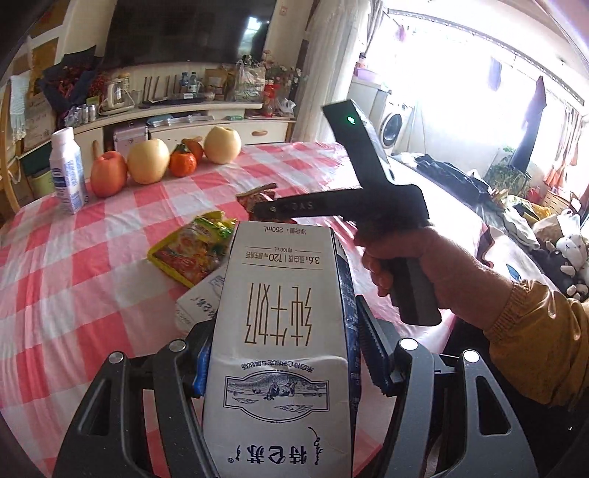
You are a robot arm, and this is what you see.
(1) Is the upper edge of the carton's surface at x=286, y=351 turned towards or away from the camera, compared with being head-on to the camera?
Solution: Away
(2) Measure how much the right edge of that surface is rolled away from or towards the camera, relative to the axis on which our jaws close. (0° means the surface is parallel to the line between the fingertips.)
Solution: 3° away
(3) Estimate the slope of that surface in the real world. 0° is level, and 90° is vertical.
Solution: 12°
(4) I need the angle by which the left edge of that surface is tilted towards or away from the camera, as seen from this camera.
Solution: 2° towards
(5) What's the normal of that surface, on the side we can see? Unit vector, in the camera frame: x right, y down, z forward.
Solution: (0.06, -0.67, -0.74)
